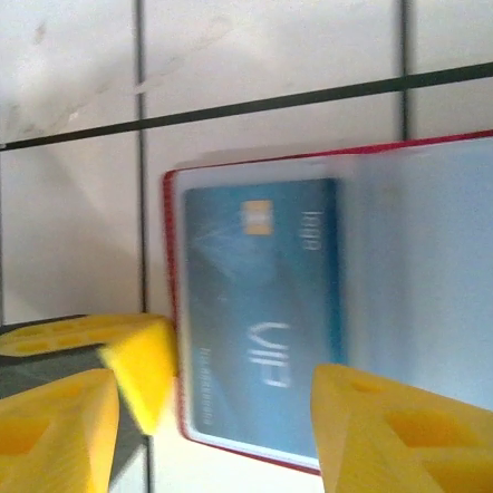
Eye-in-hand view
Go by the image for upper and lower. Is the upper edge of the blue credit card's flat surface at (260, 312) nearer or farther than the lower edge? nearer
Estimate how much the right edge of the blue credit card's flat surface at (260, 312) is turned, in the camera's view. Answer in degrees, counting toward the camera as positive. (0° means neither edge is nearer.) 23
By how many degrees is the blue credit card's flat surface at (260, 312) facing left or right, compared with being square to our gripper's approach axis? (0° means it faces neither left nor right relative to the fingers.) left by 31 degrees
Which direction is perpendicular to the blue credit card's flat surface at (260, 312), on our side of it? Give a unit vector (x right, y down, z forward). [-0.41, 0.08, -0.91]
